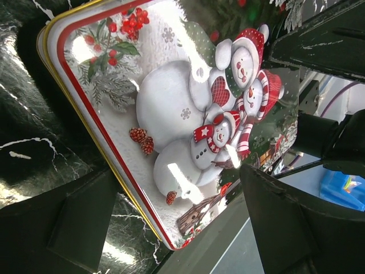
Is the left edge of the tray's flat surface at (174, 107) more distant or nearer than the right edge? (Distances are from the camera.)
nearer
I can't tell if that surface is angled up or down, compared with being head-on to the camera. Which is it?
down
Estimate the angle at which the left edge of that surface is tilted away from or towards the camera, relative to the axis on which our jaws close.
36 degrees towards
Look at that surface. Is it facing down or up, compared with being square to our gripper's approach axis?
up
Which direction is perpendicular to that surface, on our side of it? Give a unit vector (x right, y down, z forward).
[0.59, 0.29, -0.75]
